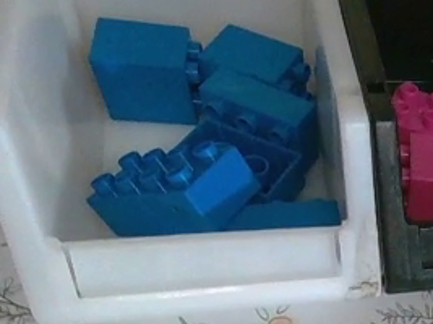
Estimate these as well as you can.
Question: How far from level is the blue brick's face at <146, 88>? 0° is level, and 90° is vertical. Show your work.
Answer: Normal (right, down, forward): [-0.12, 0.62, -0.78]
Up: [-0.12, -0.75, -0.65]
Result: 87°

